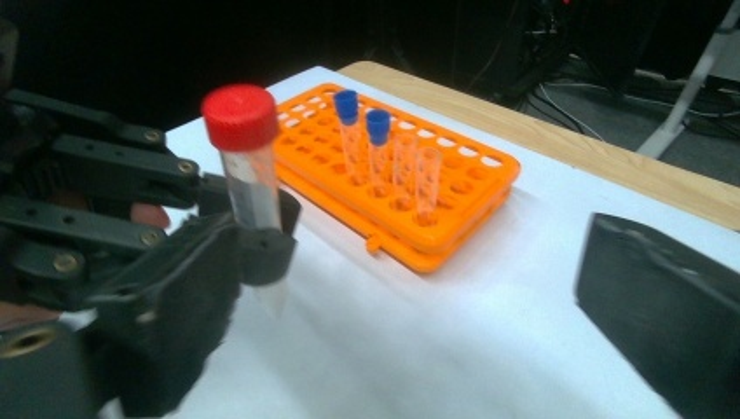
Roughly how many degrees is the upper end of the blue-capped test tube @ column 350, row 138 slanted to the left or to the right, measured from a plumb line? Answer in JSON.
{"direction": "left", "degrees": 1}
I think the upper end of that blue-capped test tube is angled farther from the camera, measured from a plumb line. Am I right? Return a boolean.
false
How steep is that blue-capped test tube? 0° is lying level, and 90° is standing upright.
82 degrees
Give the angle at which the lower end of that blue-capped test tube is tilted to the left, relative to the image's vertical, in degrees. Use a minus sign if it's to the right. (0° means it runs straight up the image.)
-7
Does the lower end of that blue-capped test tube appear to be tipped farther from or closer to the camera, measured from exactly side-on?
farther
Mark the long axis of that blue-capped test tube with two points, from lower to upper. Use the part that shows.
column 356, row 184 and column 344, row 90
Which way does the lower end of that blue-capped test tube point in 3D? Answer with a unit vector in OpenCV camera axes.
[0.06, 0.62, 0.78]
